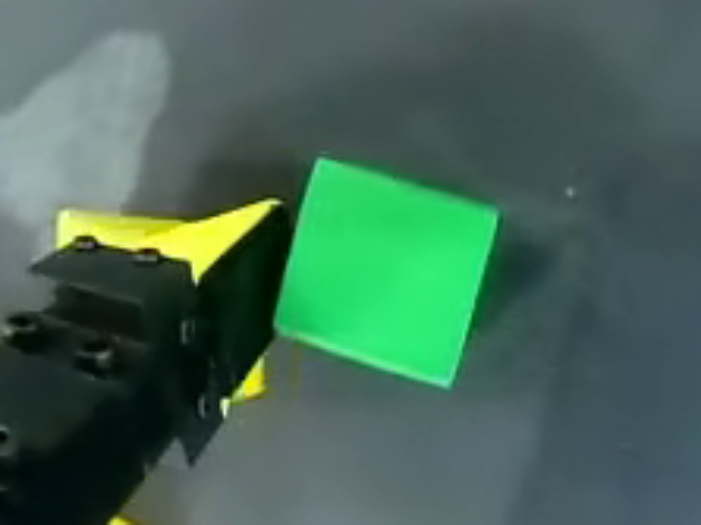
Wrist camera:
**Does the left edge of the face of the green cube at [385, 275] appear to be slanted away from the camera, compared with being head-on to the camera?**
yes

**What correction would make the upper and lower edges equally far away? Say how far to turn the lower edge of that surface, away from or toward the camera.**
turn it 7° toward the camera

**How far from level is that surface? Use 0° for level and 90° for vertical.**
1°

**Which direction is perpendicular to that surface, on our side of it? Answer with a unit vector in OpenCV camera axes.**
x=-0.23, y=0.10, z=-0.97

